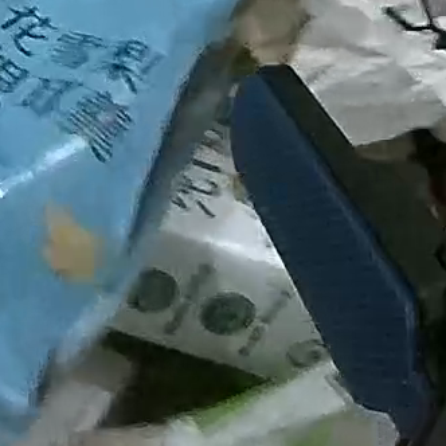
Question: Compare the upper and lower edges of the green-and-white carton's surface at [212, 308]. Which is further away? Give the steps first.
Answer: Normal (right, down, forward): [0.03, 0.55, -0.83]
Result: Lower.

